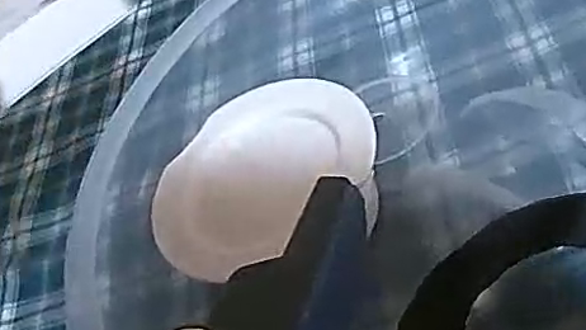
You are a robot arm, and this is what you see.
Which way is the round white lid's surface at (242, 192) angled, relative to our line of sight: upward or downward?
upward
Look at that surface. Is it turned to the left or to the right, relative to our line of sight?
to the left
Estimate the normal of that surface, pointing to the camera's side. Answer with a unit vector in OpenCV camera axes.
(-0.40, -0.64, -0.66)
